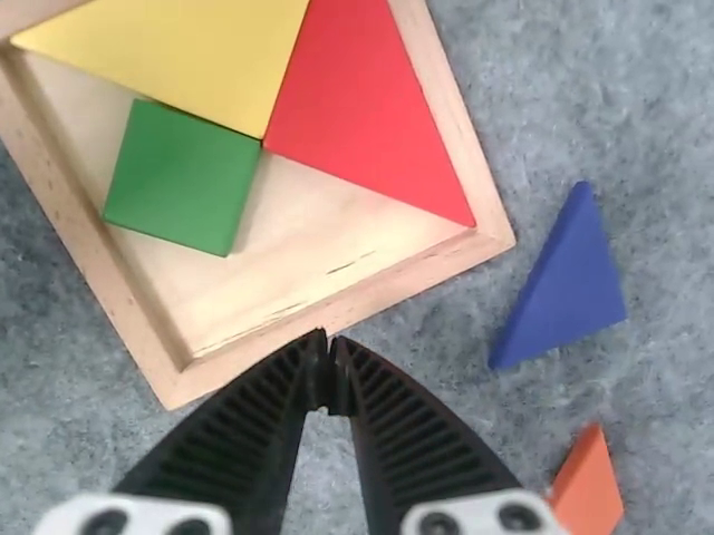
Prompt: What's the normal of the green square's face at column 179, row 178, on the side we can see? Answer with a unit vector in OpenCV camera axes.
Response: (0.12, 0.16, -0.98)

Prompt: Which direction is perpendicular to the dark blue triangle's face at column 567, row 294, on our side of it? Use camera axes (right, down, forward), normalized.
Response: (0.07, 0.15, -0.99)

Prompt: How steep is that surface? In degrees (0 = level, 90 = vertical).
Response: 2°.

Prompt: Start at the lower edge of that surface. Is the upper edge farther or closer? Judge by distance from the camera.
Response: Closer.

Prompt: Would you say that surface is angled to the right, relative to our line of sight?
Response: Yes.

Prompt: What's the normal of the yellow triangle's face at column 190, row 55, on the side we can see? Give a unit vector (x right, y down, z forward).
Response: (0.11, 0.15, -0.98)

